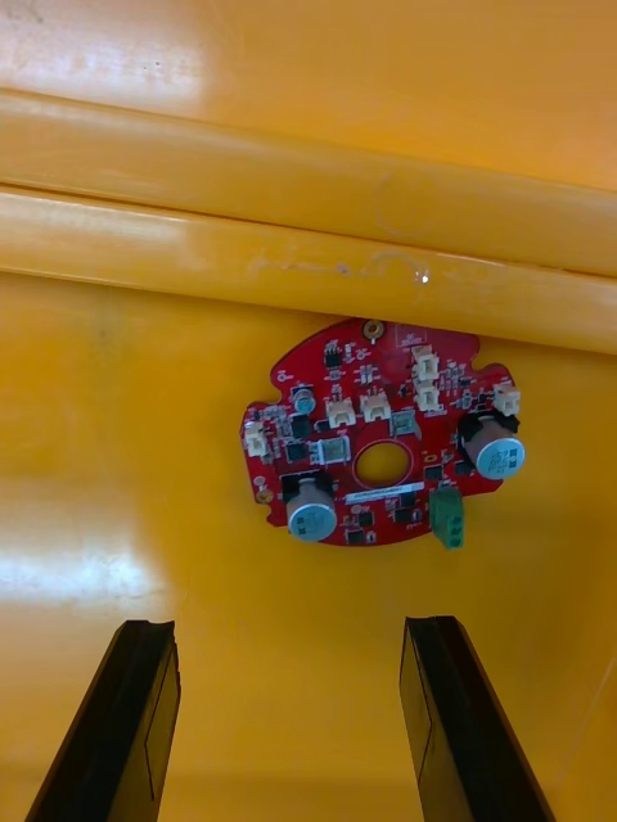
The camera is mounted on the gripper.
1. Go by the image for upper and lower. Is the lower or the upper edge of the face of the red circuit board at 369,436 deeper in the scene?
the lower edge
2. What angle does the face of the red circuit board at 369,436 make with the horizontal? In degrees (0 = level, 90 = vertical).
7 deg
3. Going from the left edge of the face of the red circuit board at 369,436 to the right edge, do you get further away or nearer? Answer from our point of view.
further away
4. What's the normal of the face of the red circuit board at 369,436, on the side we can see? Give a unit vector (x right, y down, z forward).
x=0.08, y=0.47, z=-0.88
